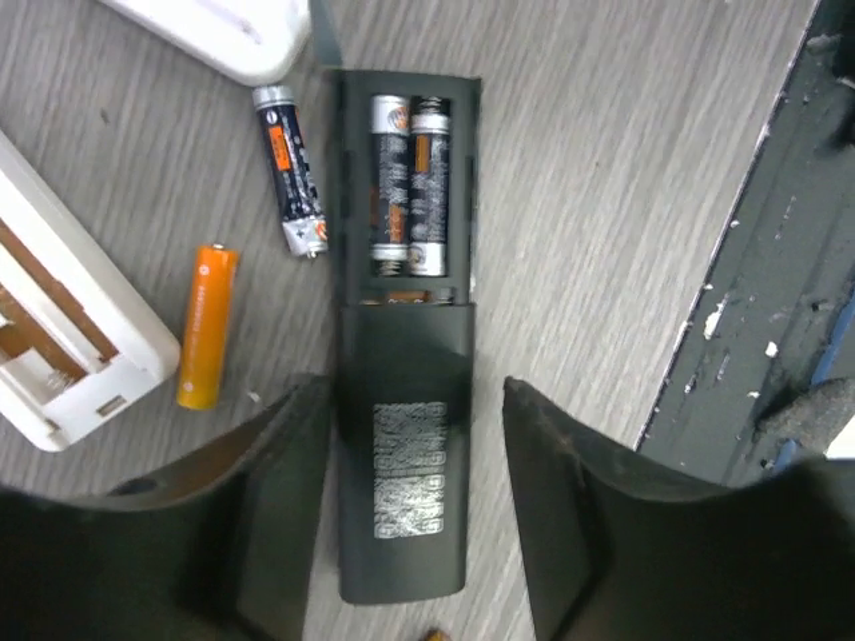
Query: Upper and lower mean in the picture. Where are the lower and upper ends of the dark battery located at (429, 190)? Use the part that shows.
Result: (427, 275) and (432, 98)
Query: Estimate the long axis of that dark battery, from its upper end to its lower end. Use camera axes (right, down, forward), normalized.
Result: x=-0.03, y=0.99, z=0.15
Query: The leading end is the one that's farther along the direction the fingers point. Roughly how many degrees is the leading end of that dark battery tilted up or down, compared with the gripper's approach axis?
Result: 48 degrees up
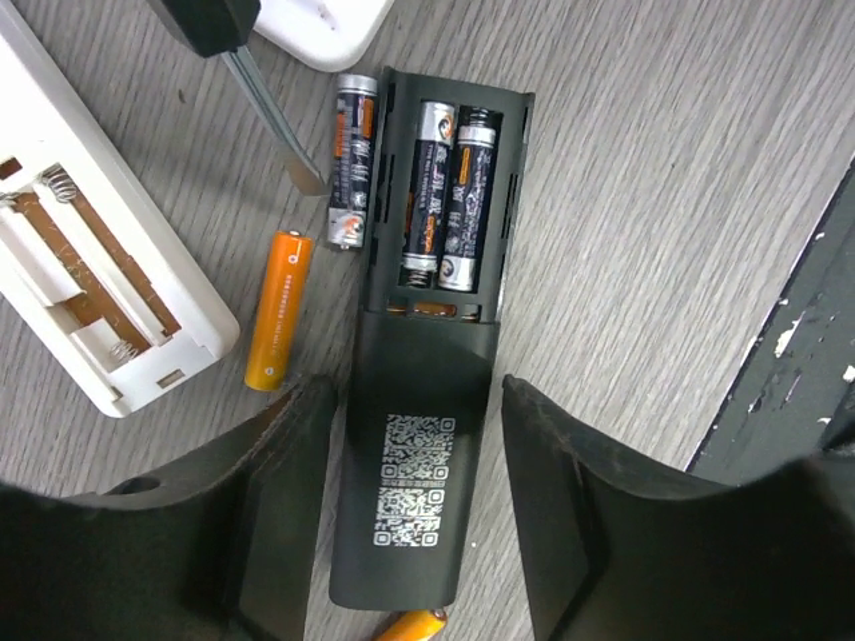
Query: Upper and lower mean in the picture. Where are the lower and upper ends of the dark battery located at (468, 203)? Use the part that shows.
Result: (454, 290) and (482, 109)
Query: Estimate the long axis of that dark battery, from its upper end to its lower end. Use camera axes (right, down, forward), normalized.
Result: x=-0.14, y=0.98, z=0.16
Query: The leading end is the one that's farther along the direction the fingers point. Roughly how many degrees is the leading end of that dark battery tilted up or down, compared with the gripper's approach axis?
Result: 49 degrees up
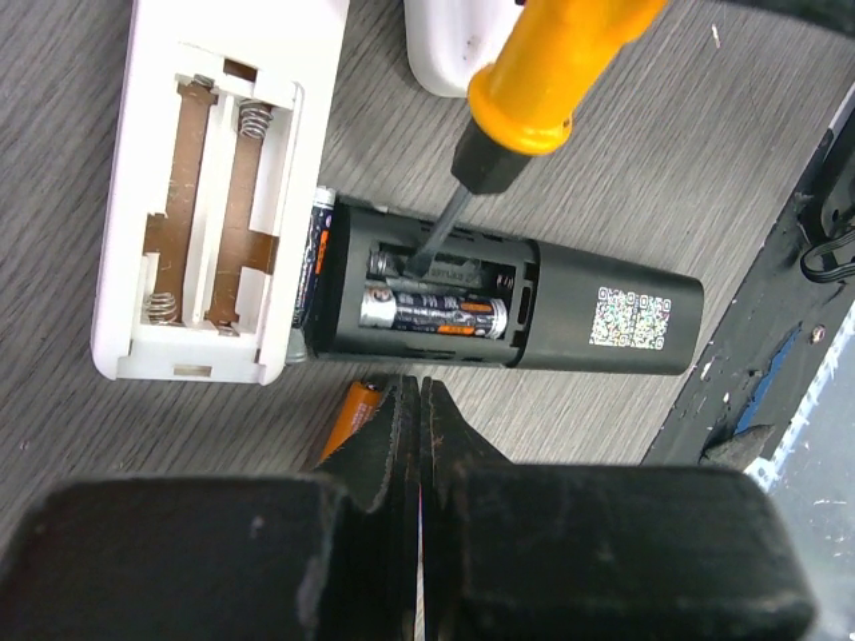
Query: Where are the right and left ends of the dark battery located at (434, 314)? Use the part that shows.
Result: (507, 321) and (361, 307)
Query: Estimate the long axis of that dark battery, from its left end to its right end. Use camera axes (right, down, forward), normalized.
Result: x=0.85, y=0.07, z=0.53
